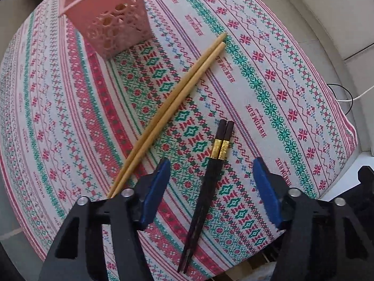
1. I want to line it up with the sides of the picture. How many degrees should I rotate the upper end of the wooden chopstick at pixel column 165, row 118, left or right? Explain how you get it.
Ends: upper column 224, row 43; lower column 113, row 198
Result: turn it 36° left
